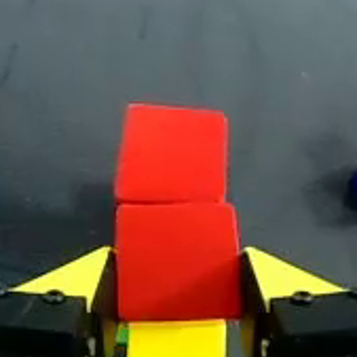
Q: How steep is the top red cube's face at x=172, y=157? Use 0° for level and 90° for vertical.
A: 2°
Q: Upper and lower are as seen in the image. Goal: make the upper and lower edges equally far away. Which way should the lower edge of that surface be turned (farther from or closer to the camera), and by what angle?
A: turn it 24° farther from the camera
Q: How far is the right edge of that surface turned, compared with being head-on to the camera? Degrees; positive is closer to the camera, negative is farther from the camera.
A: -5
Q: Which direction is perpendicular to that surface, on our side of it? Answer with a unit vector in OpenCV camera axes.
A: [0.09, -0.37, -0.93]
